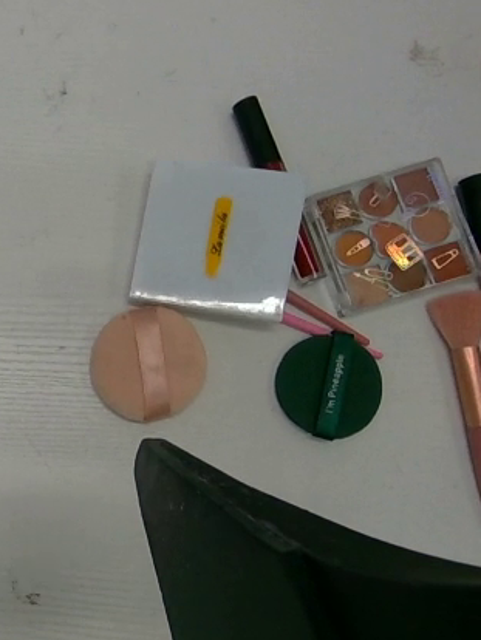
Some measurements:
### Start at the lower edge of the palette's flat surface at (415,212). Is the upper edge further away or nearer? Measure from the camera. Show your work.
Normal (right, down, forward): x=0.31, y=-0.22, z=-0.92
Result: further away

